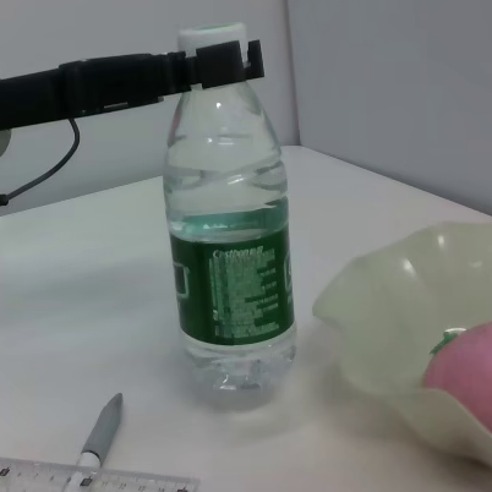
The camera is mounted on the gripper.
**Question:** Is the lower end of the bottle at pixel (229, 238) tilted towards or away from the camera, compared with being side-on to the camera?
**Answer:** away

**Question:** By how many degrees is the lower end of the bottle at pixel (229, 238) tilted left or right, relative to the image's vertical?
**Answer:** 6° right

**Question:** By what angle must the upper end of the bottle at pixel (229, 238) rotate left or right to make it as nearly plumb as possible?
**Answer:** turn it 1° left

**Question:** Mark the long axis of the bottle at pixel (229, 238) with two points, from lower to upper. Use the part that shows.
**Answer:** (246, 397) and (213, 84)

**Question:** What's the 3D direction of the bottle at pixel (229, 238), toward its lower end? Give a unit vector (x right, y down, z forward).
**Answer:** x=0.09, y=0.97, z=0.23

